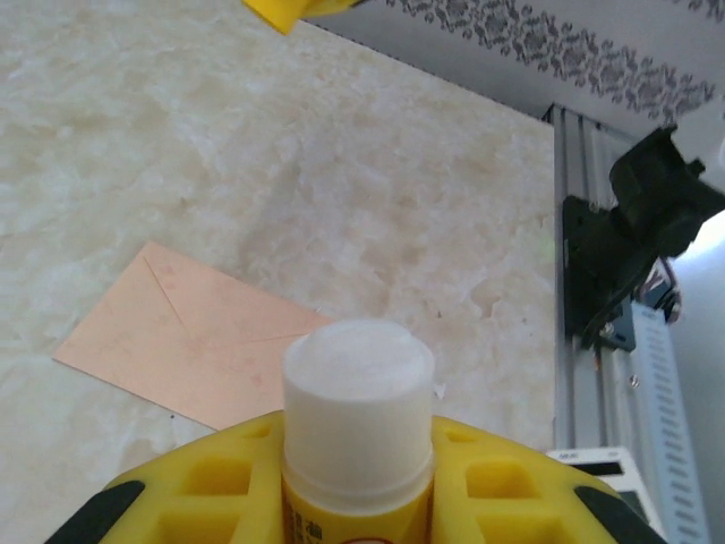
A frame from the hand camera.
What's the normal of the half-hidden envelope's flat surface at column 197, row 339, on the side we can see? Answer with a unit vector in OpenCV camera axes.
x=0.26, y=-0.56, z=-0.78
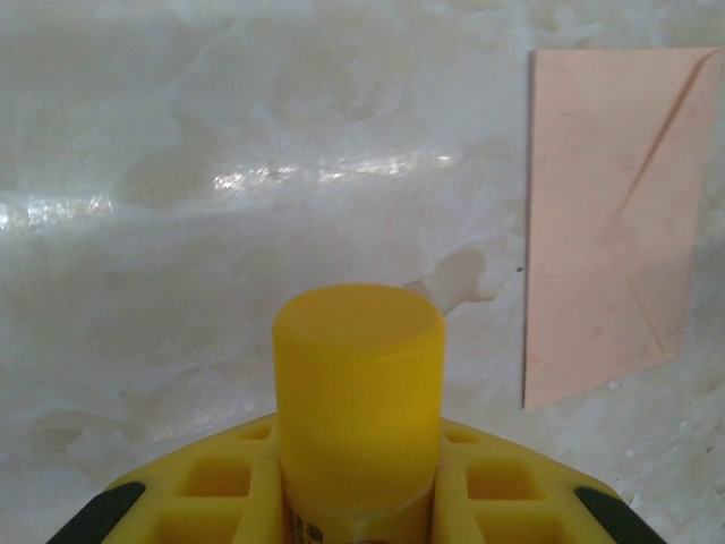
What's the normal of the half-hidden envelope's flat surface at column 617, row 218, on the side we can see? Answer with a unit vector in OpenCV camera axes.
x=0.39, y=0.22, z=-0.90
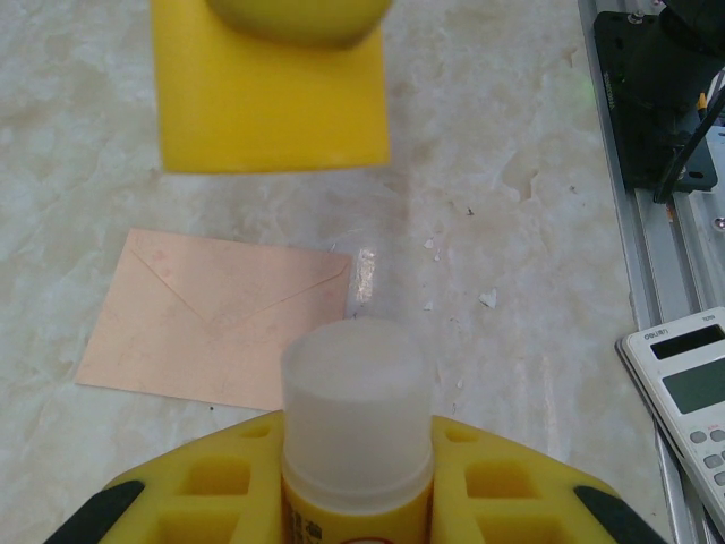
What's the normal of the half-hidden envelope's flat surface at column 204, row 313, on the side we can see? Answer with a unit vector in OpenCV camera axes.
x=0.04, y=-0.42, z=-0.91
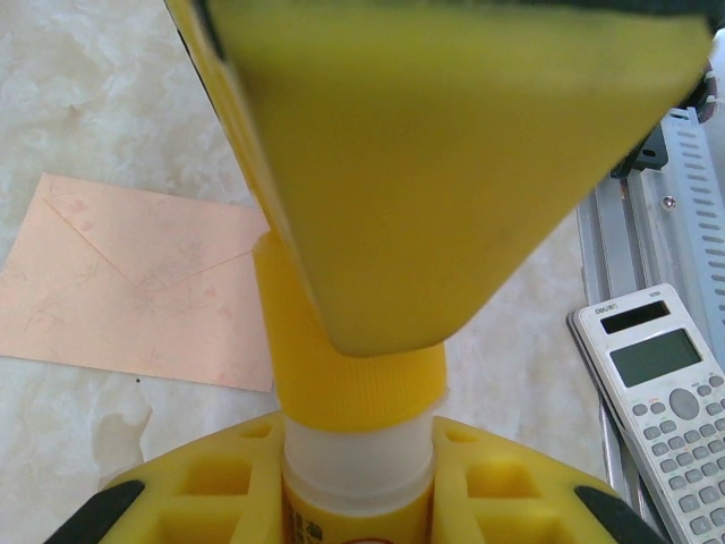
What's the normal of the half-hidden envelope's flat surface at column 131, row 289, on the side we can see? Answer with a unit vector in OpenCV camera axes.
x=0.16, y=-0.36, z=-0.92
